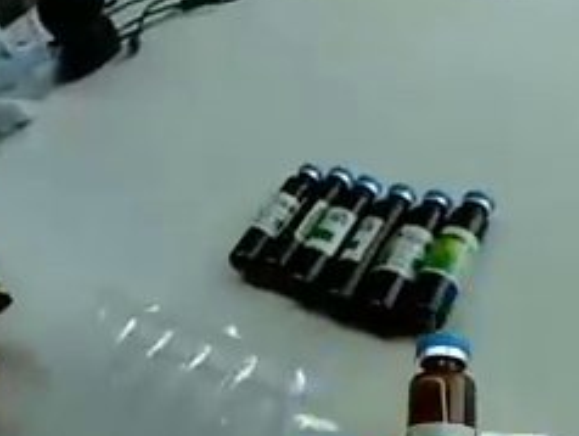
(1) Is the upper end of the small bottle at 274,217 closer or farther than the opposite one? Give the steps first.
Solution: Ends: upper 315,167; lower 234,268
Axis, lower to upper (right, down, forward): [0.57, -0.70, 0.43]
Result: farther
